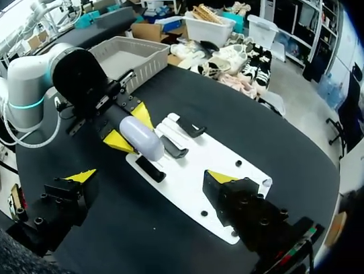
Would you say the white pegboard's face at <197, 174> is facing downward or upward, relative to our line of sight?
upward
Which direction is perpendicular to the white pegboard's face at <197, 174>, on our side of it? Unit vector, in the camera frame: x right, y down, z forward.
(0.01, -0.48, -0.88)
